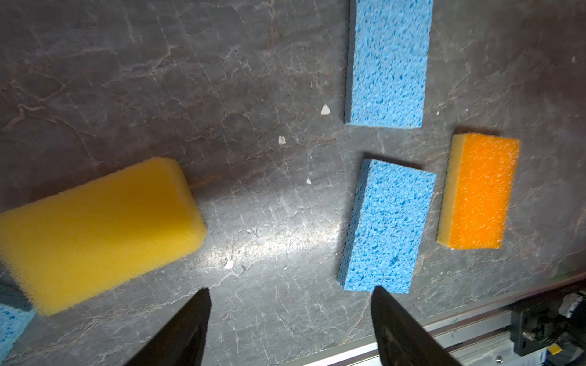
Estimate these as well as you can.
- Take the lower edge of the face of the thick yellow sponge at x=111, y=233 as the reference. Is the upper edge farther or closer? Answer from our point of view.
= Closer.
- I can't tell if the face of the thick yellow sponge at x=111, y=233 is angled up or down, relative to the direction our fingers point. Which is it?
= Up.
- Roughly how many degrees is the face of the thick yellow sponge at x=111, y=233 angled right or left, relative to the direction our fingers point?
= Right by 13°.
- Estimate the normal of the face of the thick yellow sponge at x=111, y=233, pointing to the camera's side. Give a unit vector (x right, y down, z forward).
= [0.23, 0.13, -0.96]
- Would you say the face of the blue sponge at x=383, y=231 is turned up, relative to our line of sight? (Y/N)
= N
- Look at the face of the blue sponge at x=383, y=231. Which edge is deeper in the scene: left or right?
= Right.
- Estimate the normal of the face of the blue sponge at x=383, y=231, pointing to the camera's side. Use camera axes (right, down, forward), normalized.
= [0.23, 0.13, -0.96]
